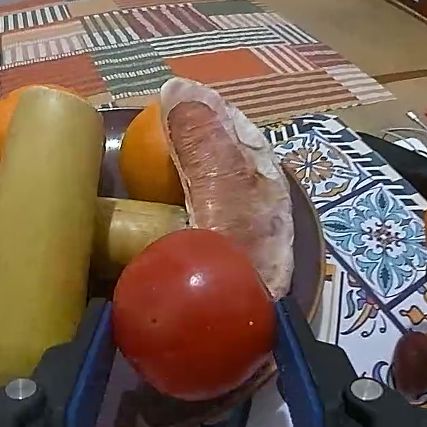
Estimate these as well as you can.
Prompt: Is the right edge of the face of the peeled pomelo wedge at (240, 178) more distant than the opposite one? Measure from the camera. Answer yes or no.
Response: yes

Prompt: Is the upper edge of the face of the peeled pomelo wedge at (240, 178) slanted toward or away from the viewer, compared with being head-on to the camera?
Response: away

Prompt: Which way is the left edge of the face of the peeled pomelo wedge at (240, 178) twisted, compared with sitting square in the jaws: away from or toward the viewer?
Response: toward

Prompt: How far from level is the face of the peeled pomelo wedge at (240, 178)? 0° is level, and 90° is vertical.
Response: 37 degrees

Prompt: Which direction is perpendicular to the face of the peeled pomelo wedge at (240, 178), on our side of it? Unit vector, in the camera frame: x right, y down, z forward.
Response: x=0.21, y=-0.11, z=-0.97

